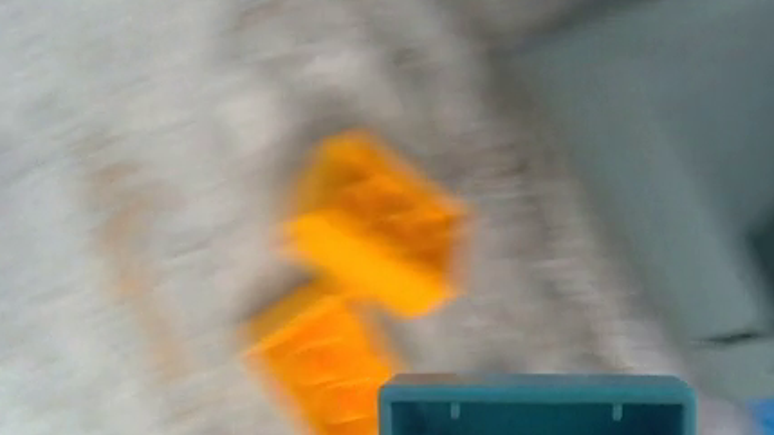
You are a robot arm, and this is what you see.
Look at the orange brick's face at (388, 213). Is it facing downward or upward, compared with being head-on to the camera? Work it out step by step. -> Normal (right, down, forward): x=0.60, y=-0.38, z=-0.70
Result: upward
